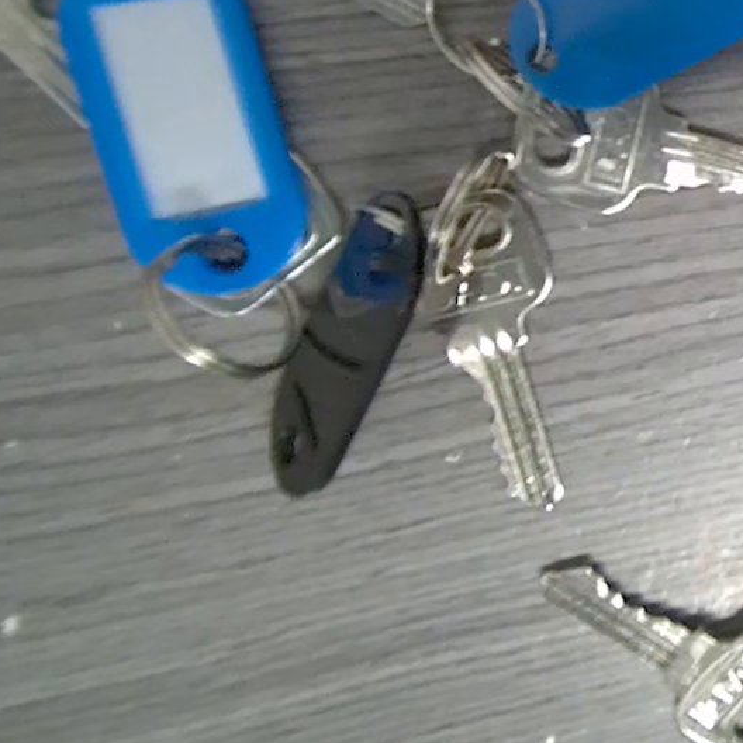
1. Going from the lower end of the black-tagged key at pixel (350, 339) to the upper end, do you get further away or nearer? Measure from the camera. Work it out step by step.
Ends: upper (409, 196); lower (284, 495)
Axis, lower to upper (right, down, forward): x=0.27, y=-0.80, z=-0.54
Result: Nearer.
